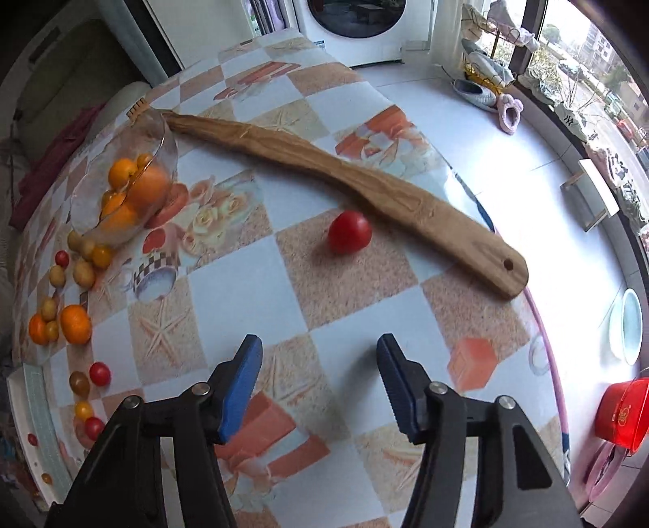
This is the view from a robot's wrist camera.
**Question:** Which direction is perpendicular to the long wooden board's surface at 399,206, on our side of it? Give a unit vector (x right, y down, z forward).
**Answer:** [-0.11, -0.33, -0.94]

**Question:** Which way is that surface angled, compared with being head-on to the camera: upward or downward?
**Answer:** Up

